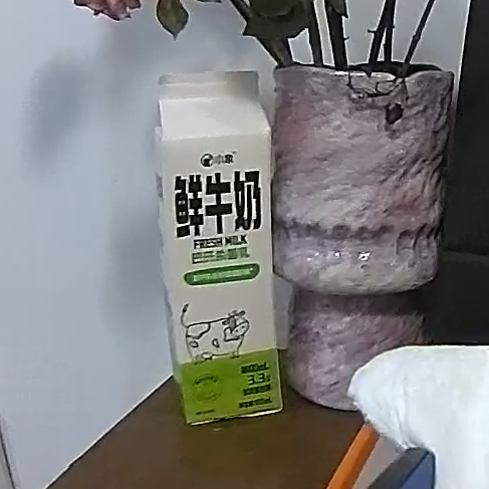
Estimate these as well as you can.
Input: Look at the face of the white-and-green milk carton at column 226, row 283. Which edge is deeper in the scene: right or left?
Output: Right.
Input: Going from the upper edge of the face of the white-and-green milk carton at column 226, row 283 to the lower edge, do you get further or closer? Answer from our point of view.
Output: Further.
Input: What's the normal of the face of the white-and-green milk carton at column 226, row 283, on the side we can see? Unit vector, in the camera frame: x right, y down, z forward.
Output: [0.18, 0.25, -0.95]
